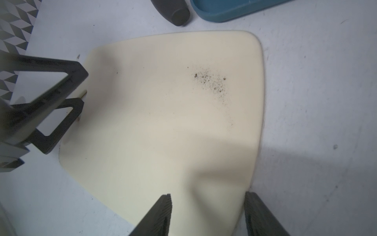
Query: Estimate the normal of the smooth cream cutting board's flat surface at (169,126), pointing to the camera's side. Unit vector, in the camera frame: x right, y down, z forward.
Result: x=-0.43, y=-0.17, z=-0.89
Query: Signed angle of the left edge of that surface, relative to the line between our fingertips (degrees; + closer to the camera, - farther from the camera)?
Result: -24
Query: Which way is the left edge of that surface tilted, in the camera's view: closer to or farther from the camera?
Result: Farther
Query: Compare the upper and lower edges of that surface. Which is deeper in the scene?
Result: Upper
